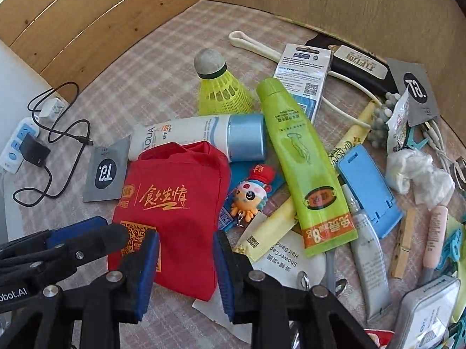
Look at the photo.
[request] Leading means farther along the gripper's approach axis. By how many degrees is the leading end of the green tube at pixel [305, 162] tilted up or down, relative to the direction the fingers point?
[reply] 55 degrees up
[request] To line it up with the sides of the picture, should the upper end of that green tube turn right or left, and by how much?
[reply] Turn it 22 degrees right
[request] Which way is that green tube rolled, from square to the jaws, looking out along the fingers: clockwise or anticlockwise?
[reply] Anticlockwise
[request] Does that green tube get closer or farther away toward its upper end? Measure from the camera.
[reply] Farther away
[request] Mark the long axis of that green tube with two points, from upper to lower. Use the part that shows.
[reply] [263, 80] and [333, 249]
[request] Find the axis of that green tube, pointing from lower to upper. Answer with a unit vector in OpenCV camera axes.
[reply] (-0.30, -0.91, 0.29)
